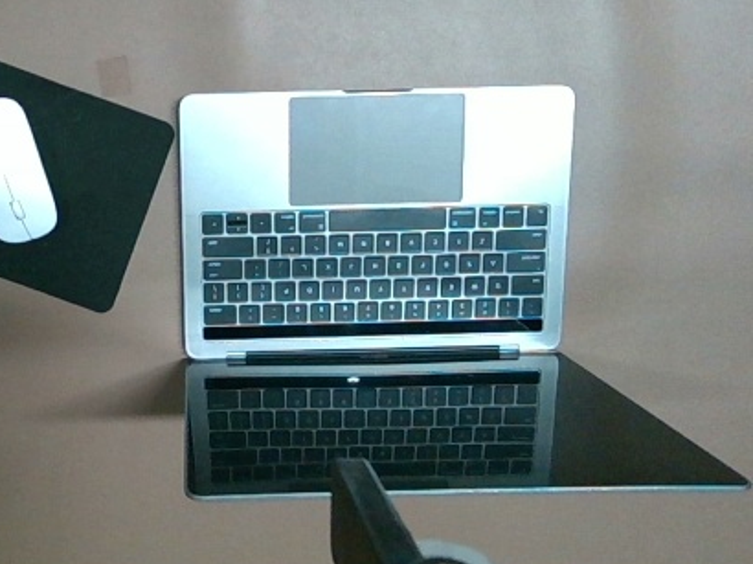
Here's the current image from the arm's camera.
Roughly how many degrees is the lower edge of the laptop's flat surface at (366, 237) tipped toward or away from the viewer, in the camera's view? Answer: away by 11 degrees
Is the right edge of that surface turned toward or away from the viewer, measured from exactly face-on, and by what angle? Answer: away by 14 degrees
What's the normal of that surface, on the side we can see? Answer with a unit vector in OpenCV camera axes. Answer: (0.25, 0.24, -0.94)
